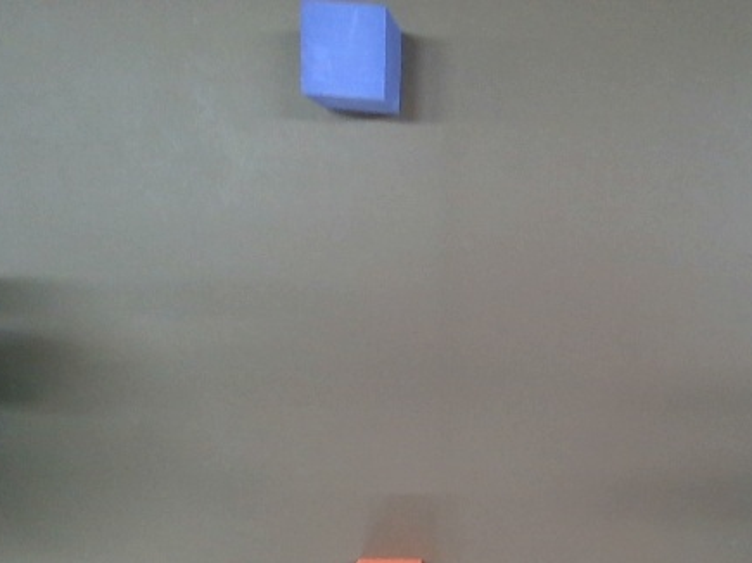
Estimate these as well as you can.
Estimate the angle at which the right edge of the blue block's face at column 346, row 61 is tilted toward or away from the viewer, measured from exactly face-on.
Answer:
toward by 13°
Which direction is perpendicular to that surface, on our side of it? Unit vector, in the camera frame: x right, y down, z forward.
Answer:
x=-0.20, y=0.08, z=-0.98
